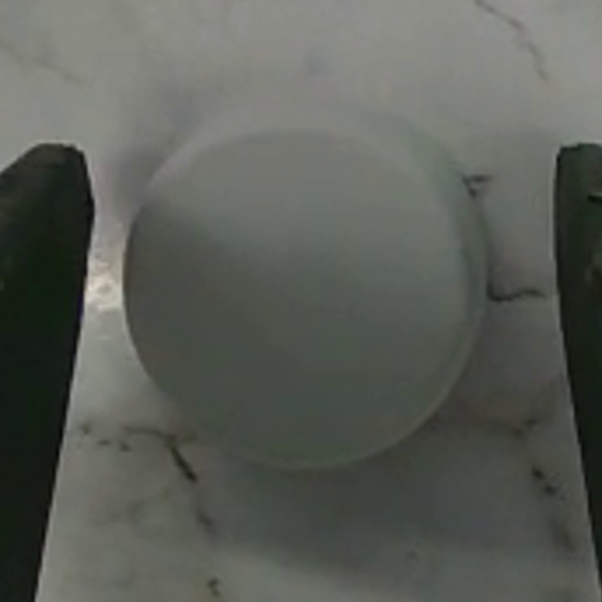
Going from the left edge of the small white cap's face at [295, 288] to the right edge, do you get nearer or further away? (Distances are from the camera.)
nearer
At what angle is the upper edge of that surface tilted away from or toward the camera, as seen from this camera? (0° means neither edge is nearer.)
14° toward
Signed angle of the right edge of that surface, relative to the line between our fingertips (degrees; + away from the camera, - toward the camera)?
-5
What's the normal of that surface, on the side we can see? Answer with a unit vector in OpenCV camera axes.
[-0.14, 0.25, -0.96]
